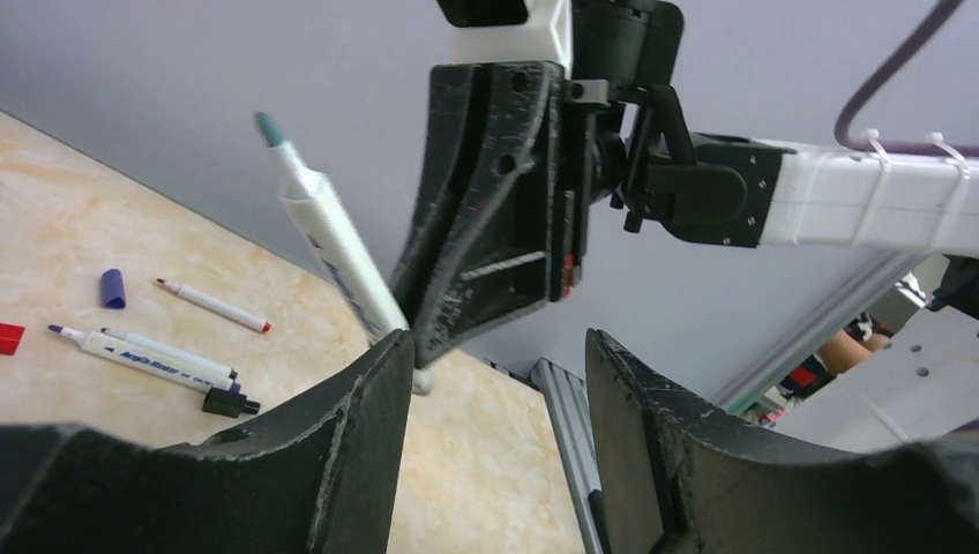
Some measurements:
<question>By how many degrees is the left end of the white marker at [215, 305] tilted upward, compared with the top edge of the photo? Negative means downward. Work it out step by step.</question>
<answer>Ends: left [156, 279]; right [270, 329]
Result: 24</answer>
